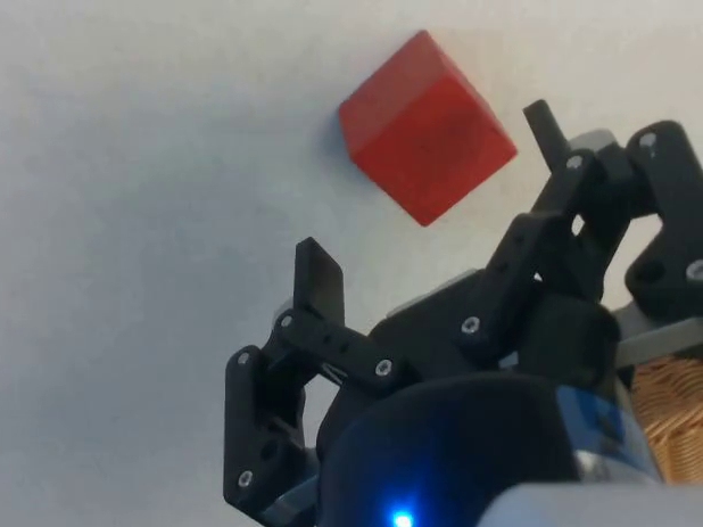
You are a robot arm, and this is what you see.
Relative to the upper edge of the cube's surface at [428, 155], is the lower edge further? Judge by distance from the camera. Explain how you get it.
Normal (right, down, forward): x=0.06, y=0.58, z=-0.81
Result: Yes

